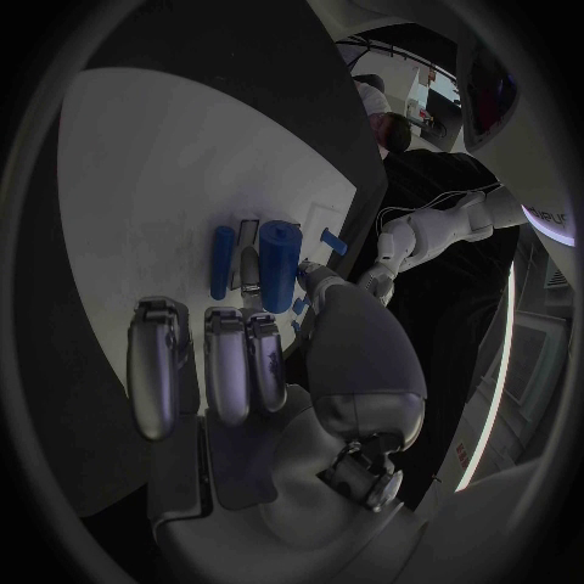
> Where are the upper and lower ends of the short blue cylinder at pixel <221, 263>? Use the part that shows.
<226, 226> and <217, 300>
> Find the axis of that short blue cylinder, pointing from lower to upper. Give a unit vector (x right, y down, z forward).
(0.31, -0.85, -0.42)
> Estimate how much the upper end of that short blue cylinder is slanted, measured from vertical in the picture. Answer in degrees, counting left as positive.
-6
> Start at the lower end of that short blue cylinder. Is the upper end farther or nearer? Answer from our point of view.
Nearer.
